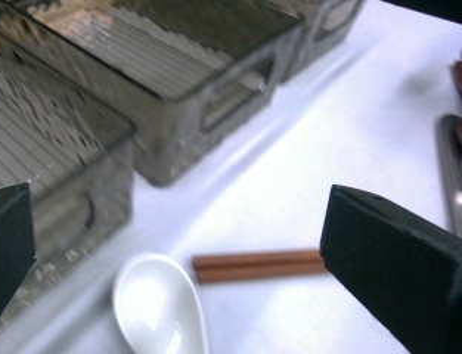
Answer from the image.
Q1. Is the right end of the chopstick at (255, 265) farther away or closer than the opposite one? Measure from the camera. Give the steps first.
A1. Ends: right (323, 261); left (194, 270)
Axis, left to right (right, down, forward): x=0.95, y=-0.05, z=0.30
Result: Farther away.

